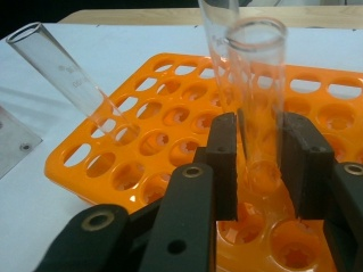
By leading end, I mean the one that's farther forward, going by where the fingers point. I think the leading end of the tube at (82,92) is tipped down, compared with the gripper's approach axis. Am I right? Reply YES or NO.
YES
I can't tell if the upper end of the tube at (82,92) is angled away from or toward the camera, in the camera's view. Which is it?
toward the camera
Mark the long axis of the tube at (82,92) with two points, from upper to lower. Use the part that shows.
(20,28) and (129,142)
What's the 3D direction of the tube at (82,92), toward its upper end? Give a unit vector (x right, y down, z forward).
[-0.39, -0.60, -0.70]
